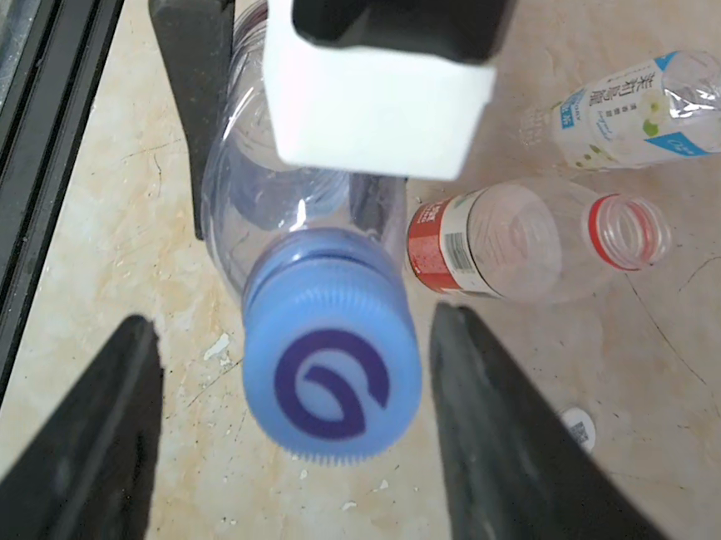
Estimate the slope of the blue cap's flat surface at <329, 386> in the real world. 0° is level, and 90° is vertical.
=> 31 degrees
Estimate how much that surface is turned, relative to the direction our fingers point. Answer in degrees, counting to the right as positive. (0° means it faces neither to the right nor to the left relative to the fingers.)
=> 1
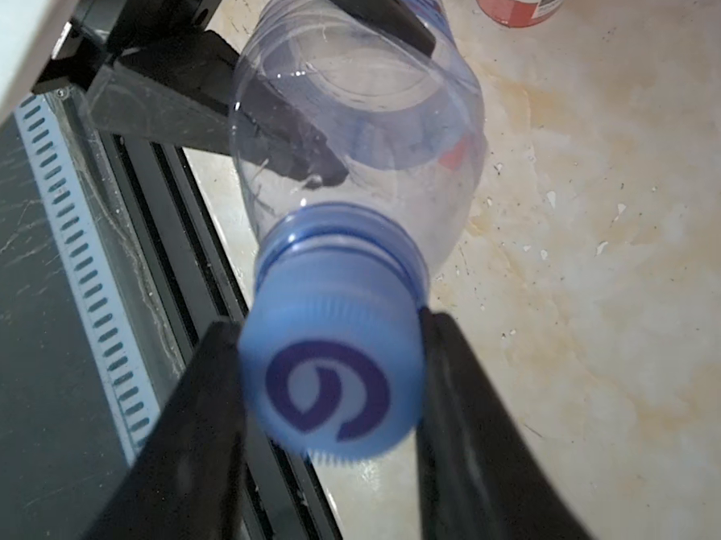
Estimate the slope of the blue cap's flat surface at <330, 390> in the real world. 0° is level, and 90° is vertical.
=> 30 degrees
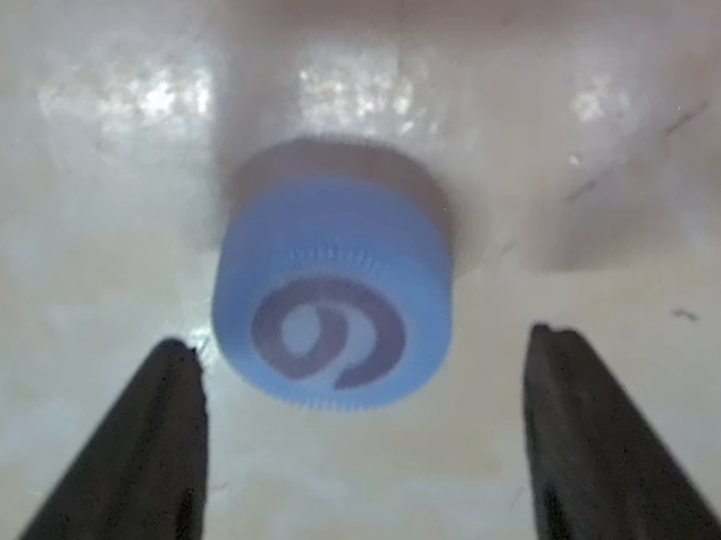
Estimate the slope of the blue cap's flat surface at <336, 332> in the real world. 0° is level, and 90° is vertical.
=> 1 degree
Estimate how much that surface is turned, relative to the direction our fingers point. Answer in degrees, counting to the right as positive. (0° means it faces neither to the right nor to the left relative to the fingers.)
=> -2
